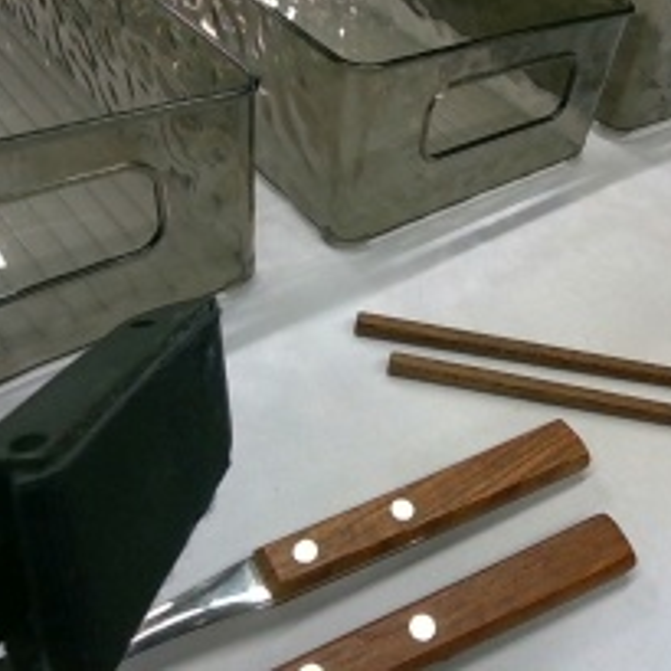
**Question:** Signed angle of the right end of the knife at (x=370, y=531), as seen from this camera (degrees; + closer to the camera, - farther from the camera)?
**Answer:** -17

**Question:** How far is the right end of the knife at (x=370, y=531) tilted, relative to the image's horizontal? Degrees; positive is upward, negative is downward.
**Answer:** 23

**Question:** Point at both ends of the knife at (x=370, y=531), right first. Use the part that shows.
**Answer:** (x=581, y=440) and (x=125, y=636)

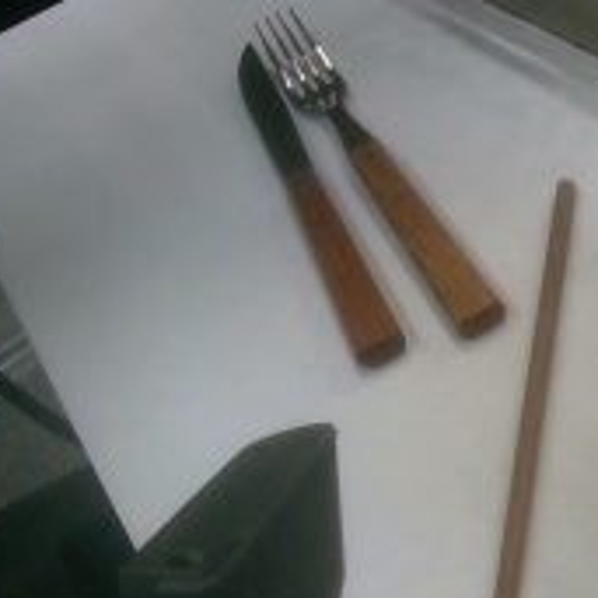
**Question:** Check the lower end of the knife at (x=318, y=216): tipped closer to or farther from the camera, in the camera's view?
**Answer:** closer to the camera

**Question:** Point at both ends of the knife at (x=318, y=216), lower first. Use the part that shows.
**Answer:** (x=386, y=362) and (x=240, y=49)

